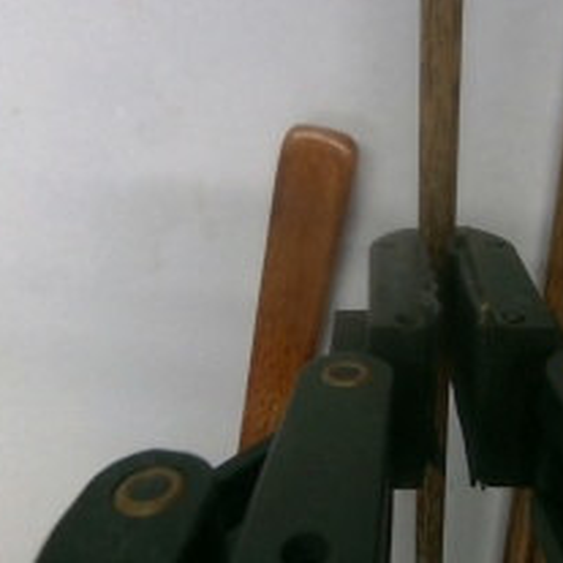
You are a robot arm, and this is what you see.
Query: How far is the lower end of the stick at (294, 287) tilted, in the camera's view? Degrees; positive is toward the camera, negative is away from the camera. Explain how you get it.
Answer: Ends: lower (257, 452); upper (329, 130)
Axis, upper to lower (right, down, forward): x=-0.20, y=0.94, z=0.26
Result: -16
